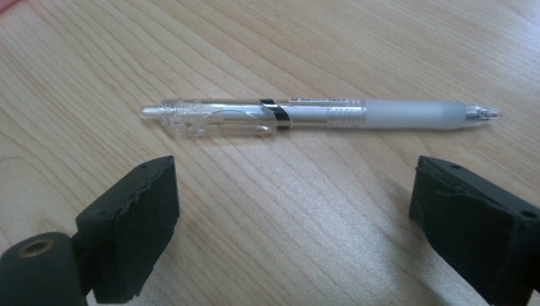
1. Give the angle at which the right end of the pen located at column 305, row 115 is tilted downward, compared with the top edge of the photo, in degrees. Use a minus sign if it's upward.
-1
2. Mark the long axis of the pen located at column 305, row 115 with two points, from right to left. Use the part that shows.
column 499, row 112 and column 140, row 119
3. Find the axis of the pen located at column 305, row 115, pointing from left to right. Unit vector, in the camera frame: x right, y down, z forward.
(1.00, -0.01, -0.08)
